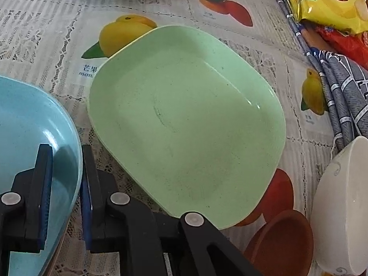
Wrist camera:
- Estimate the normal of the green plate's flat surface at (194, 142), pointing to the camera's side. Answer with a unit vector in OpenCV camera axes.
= (0.38, -0.39, -0.84)
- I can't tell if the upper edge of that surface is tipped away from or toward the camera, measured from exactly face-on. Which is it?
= Away
